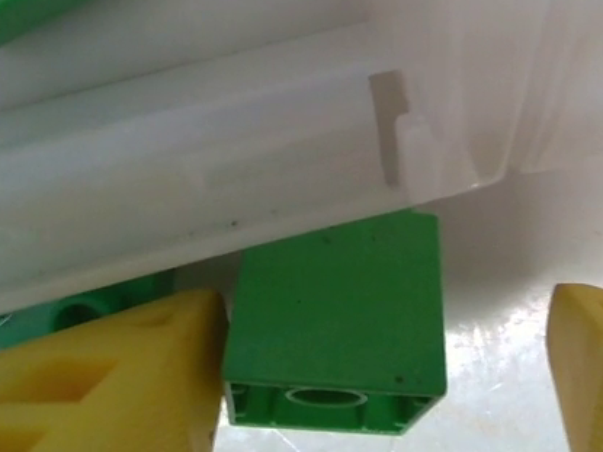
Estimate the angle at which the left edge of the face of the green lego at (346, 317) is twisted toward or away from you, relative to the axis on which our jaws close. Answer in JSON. {"direction": "toward", "degrees": 4}
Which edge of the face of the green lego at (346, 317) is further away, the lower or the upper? the upper edge
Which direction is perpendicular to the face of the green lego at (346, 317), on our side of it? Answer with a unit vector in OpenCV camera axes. [-0.06, -0.33, -0.94]
